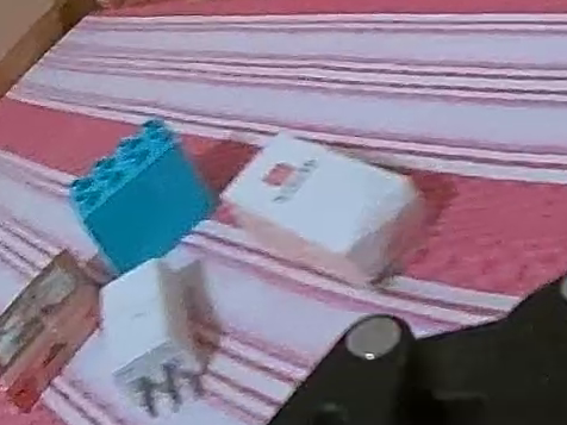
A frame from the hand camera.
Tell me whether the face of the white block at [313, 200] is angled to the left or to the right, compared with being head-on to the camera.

left

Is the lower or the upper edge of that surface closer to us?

lower

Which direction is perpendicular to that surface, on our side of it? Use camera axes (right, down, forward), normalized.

(-0.44, -0.68, -0.59)

